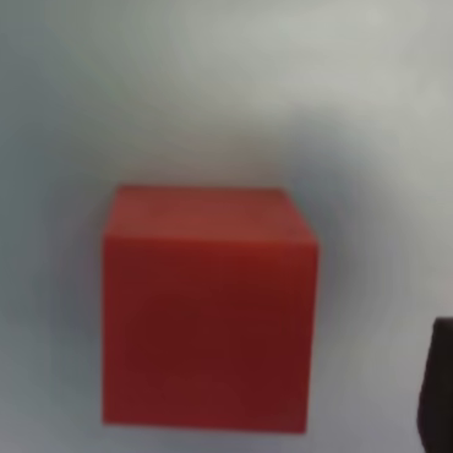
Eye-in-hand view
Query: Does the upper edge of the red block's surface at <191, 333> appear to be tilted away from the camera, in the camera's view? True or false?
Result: false
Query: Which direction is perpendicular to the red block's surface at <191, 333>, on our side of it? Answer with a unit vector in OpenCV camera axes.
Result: (0.03, 0.30, -0.95)
